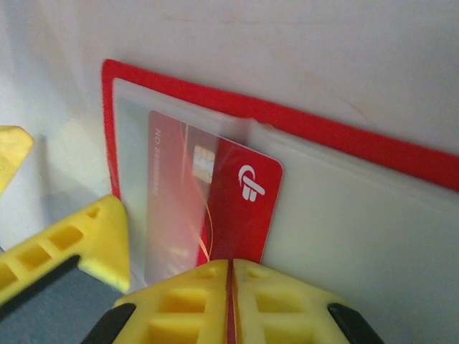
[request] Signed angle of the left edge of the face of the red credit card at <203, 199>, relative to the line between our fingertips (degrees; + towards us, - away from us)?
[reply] -37
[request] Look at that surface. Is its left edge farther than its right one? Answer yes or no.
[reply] yes
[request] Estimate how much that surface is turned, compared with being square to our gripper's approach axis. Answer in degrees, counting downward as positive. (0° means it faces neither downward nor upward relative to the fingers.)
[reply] -8
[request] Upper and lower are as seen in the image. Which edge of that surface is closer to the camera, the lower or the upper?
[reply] upper
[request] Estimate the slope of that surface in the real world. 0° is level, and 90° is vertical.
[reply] 1°
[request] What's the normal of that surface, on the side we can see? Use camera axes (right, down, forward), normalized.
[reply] [-0.60, 0.26, -0.75]
